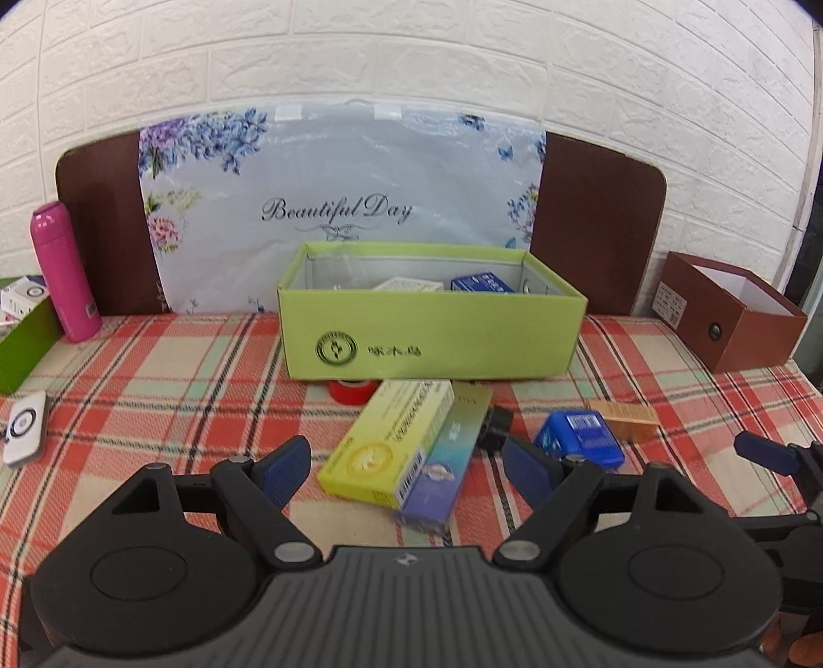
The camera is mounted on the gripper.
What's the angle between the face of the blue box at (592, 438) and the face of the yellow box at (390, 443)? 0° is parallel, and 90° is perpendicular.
29 deg
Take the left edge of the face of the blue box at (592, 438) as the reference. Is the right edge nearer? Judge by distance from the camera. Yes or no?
no
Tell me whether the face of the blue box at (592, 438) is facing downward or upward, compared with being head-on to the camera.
up
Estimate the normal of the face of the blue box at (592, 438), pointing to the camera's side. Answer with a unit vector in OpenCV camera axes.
x=0.19, y=-0.79, z=-0.58
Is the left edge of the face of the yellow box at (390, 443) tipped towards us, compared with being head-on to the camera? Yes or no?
no
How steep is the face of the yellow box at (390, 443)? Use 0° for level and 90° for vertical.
23 deg
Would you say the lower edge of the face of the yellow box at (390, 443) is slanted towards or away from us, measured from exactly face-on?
towards
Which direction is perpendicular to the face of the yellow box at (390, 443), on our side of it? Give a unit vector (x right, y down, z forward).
x=-0.28, y=-0.85, z=-0.44
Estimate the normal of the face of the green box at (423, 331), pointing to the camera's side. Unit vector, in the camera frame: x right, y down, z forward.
x=0.11, y=0.51, z=-0.86
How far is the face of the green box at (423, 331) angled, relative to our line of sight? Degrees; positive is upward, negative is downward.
-30
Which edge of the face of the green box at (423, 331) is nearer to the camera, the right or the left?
left
